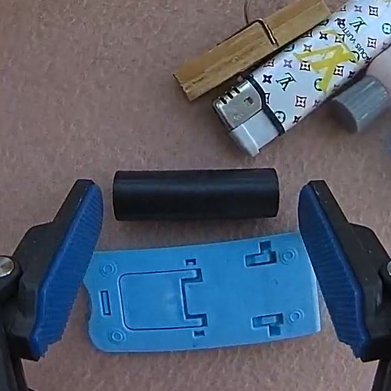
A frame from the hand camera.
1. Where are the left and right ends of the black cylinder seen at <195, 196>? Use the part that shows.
<112, 197> and <279, 191>
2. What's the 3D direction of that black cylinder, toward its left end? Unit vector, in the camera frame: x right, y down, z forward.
x=-1.00, y=0.04, z=-0.01
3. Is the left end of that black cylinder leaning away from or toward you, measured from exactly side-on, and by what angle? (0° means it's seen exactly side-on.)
Toward by 1 degree.
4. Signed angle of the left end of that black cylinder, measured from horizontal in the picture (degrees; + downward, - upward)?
2
